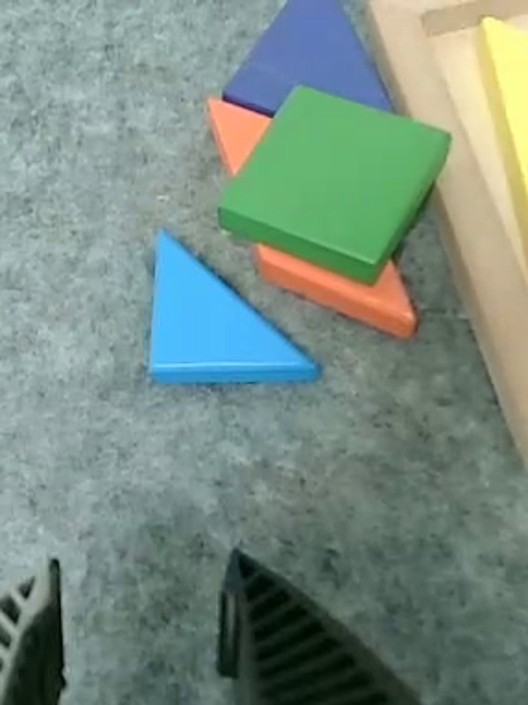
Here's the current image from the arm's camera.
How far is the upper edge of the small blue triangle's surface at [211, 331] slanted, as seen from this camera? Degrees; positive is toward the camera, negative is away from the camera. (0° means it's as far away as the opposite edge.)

-34

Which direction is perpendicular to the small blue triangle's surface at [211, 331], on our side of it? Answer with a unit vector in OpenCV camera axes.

(0.03, -0.53, -0.85)

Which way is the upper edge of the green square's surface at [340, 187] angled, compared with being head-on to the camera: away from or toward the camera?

away

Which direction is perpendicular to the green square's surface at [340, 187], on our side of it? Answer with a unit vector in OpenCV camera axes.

(0.01, -0.44, -0.90)

